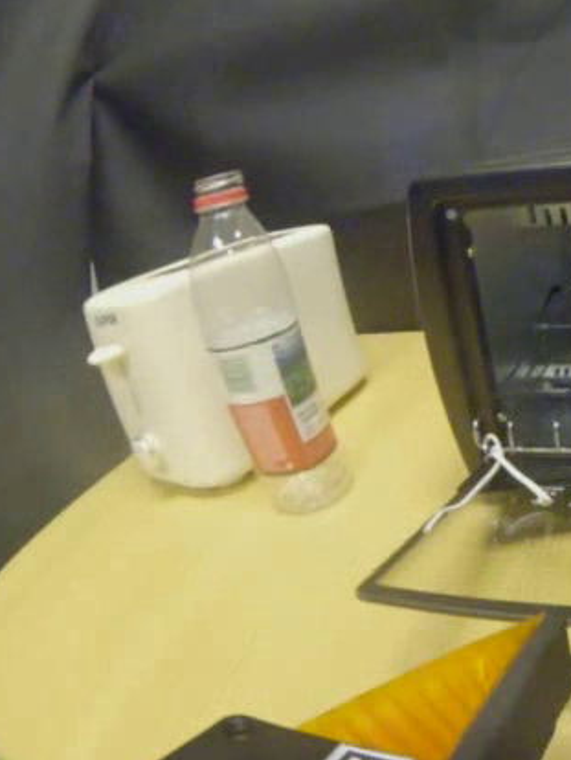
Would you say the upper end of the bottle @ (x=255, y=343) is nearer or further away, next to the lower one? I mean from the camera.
Nearer.
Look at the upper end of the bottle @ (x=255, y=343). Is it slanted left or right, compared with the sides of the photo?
Left.
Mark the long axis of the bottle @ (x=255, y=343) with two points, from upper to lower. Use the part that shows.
(x=215, y=174) and (x=323, y=506)
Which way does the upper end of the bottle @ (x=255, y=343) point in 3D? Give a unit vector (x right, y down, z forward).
[-0.31, -0.91, -0.29]
